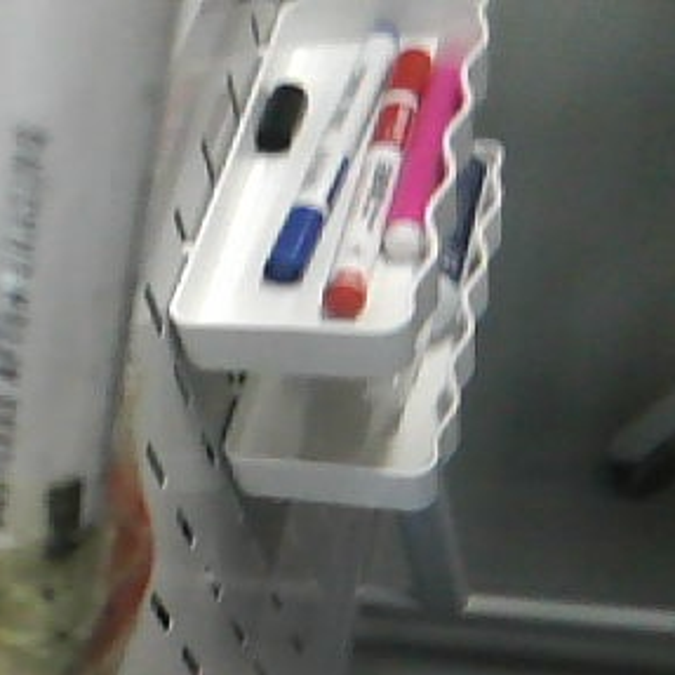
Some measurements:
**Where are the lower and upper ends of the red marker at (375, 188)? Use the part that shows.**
(338, 318) and (414, 49)

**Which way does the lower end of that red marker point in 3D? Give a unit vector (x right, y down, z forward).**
[-0.19, 0.76, -0.63]

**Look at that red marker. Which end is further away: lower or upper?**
upper

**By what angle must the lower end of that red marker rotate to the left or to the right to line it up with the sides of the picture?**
turn it 16° right

